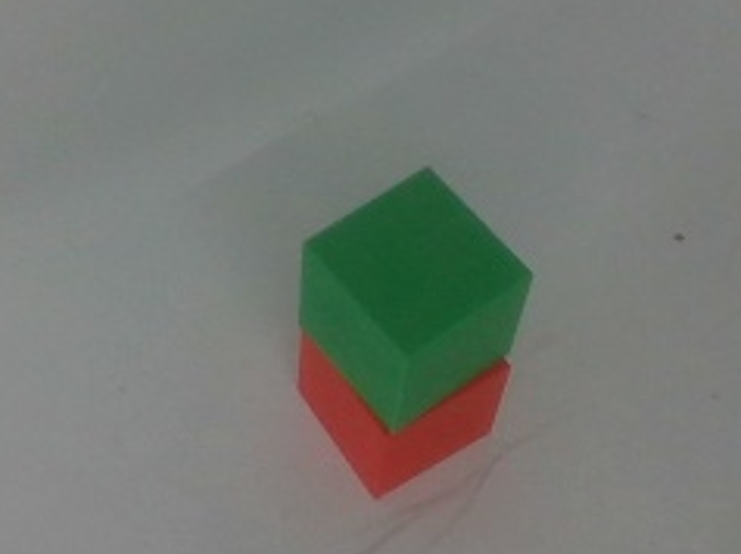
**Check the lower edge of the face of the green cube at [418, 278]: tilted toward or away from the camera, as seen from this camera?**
toward

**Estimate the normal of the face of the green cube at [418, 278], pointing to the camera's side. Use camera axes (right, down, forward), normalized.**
(0.08, -0.39, -0.92)

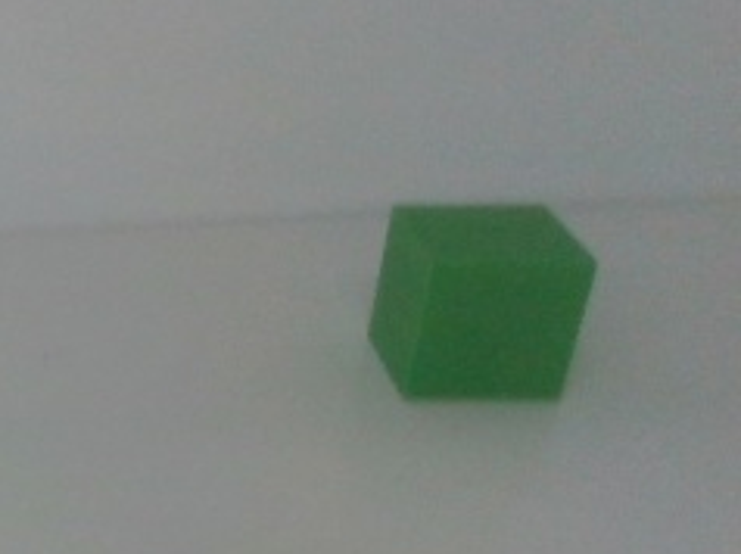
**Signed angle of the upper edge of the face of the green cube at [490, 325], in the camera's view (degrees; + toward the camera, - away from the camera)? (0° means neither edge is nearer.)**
26

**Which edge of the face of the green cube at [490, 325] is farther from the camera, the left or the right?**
right

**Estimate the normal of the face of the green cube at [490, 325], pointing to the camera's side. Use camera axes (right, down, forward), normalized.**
(0.18, 0.40, -0.90)

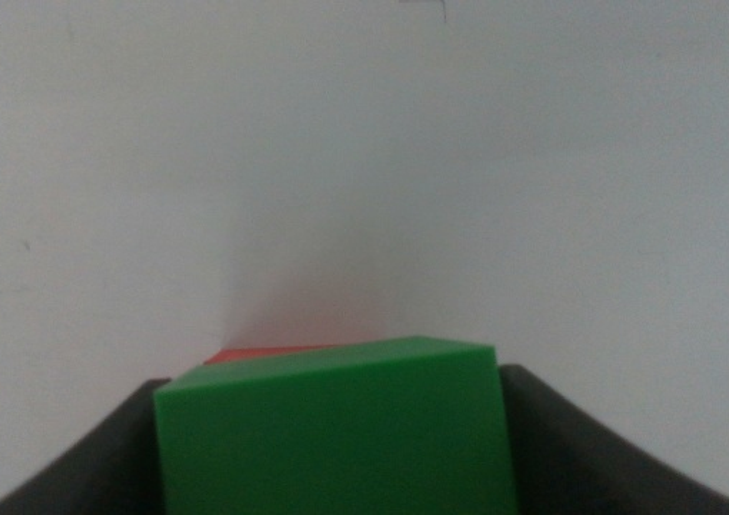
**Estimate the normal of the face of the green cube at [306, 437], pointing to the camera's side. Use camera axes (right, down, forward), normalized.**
(0.17, -0.15, -0.97)

